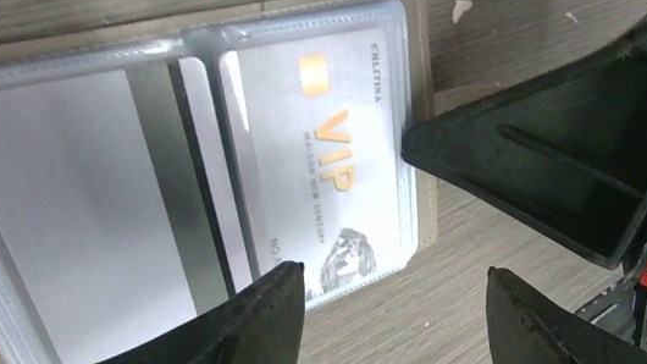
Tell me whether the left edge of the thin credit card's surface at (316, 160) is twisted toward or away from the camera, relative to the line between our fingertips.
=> Toward.
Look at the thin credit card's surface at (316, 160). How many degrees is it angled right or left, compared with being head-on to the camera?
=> 29 deg right.
